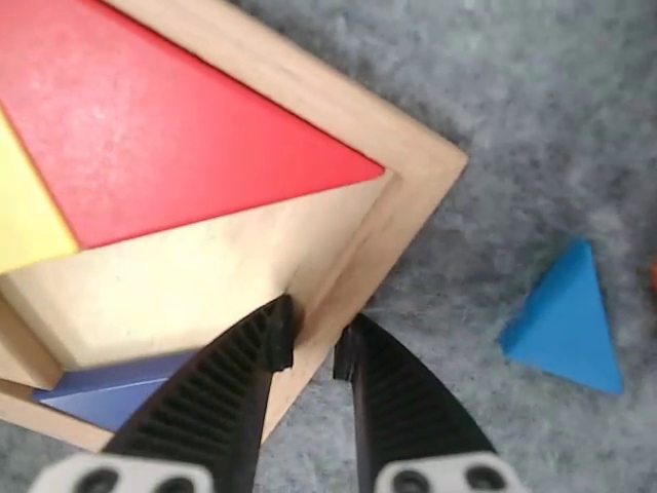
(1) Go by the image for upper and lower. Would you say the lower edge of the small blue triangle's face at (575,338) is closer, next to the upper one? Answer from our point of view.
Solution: no
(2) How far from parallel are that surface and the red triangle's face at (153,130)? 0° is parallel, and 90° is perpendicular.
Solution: 2°
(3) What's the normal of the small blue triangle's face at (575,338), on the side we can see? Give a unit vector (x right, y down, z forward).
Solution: [-0.02, 0.47, -0.88]
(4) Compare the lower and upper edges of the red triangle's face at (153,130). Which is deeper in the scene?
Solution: lower
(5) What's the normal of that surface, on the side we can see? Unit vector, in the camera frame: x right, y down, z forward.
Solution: [0.00, 0.50, -0.87]
